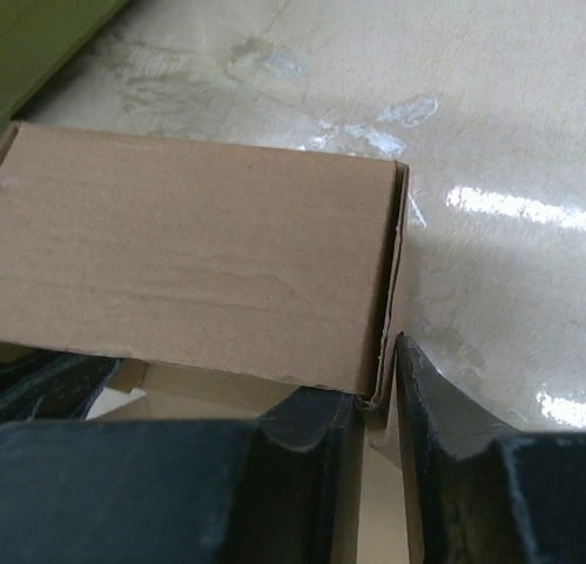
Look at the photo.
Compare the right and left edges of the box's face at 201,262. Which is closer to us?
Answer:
the right edge
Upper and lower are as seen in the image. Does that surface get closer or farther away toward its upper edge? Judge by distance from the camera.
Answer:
farther away
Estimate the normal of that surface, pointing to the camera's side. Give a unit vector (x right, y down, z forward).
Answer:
[-0.23, -0.33, -0.92]
